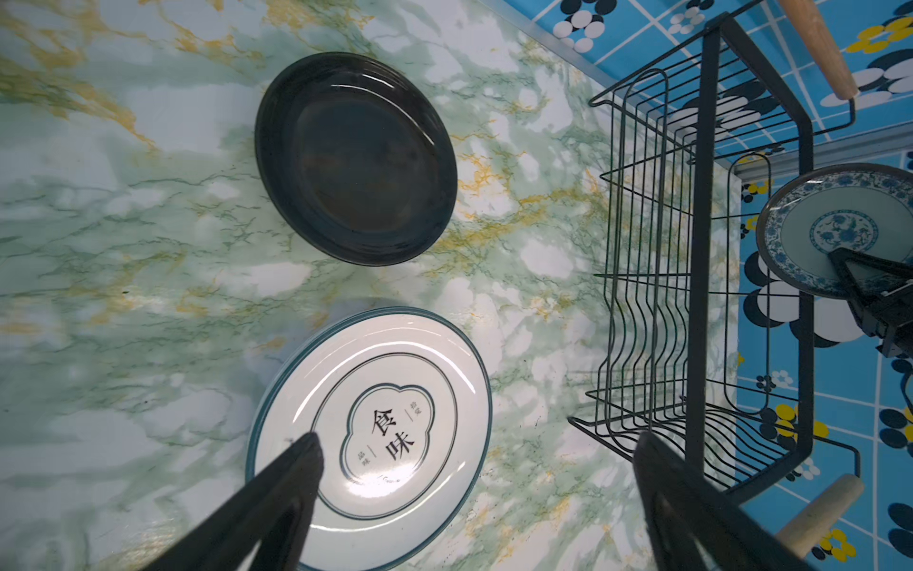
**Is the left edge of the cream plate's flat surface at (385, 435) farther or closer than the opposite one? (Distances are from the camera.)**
closer

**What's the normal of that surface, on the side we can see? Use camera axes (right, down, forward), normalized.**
x=0.47, y=0.02, z=-0.88

